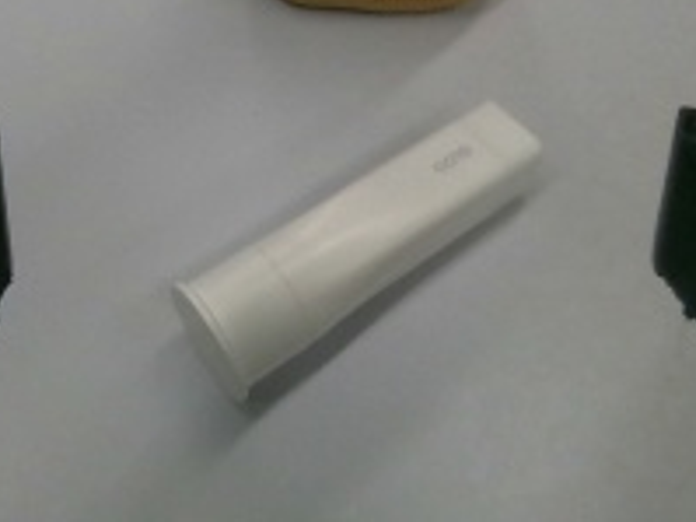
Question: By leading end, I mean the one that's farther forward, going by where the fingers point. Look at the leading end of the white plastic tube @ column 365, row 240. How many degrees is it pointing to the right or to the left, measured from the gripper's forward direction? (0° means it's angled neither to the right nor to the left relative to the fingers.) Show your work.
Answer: Ends: right column 533, row 132; left column 199, row 345
Axis, left to right (right, down, forward): (0.77, -0.49, 0.40)
Fingers: (-0.12, -0.49, 0.86)
Result: 59 degrees right

